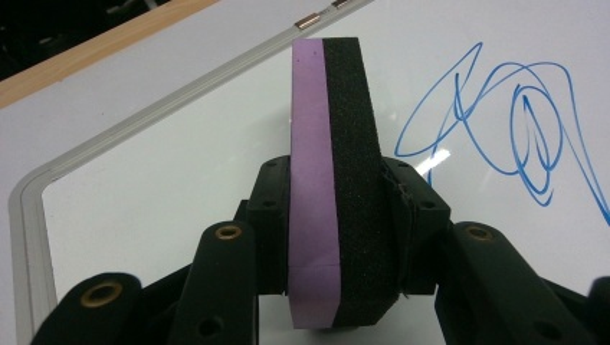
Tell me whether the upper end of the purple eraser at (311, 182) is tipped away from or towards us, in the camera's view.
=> Away
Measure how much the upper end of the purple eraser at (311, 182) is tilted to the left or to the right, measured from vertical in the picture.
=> Left by 2°
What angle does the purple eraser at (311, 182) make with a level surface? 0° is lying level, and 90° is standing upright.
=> 4°
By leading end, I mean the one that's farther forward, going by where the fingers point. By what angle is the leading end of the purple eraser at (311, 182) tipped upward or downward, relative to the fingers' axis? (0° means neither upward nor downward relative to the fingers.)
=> Up by 43°
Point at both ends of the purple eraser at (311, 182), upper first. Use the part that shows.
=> (307, 39) and (315, 328)
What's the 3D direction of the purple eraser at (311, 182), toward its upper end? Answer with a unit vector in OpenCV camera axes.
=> x=-0.01, y=-0.87, z=0.49
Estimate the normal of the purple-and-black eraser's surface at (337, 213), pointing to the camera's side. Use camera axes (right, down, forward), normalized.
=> x=0.01, y=-0.50, z=-0.86
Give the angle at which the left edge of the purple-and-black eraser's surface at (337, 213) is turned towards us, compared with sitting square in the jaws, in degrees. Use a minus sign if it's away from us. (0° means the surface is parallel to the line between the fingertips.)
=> 1
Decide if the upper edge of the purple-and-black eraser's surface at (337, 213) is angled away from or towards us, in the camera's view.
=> Away
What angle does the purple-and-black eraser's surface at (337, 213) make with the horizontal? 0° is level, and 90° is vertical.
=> 11°
